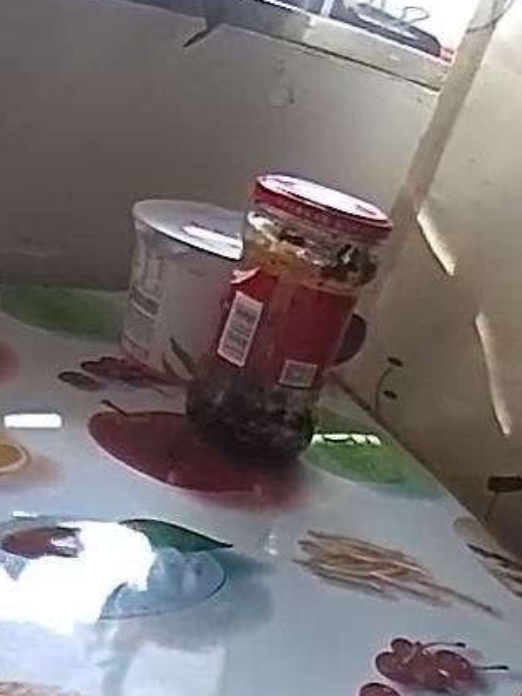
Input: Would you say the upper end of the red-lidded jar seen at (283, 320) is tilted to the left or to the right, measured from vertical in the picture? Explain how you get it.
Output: Ends: upper (329, 188); lower (236, 454)
Result: right
